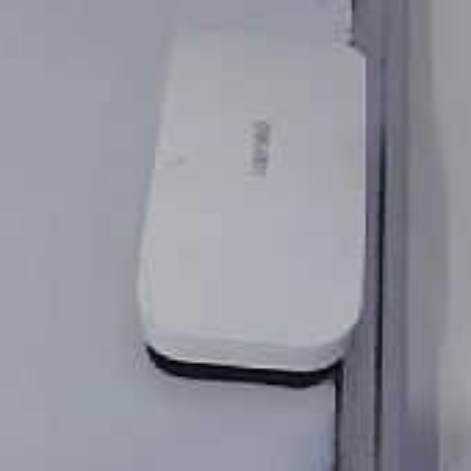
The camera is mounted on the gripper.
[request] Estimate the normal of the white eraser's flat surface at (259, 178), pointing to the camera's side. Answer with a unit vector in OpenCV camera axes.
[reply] x=0.10, y=-0.74, z=-0.67
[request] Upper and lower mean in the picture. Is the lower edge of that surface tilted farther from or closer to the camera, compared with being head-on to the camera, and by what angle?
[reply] 50° closer
